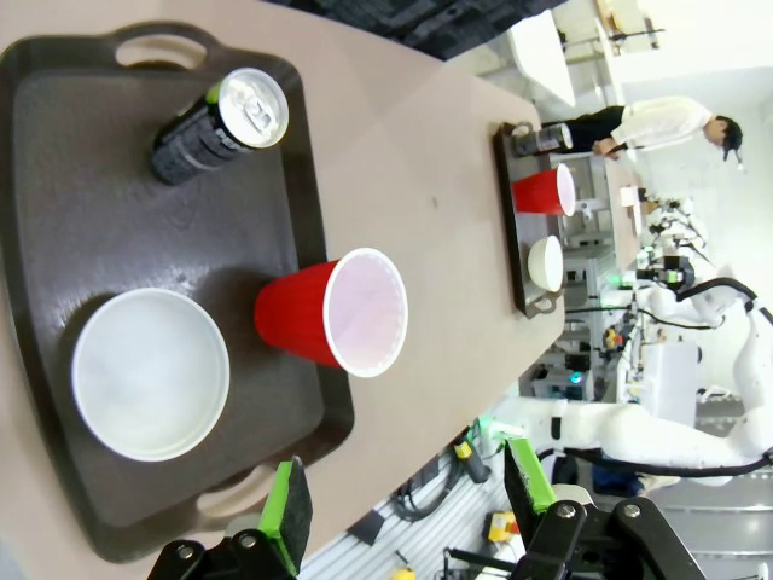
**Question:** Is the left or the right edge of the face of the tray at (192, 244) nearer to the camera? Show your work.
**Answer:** Normal (right, down, forward): [0.78, -0.04, -0.62]
Result: left

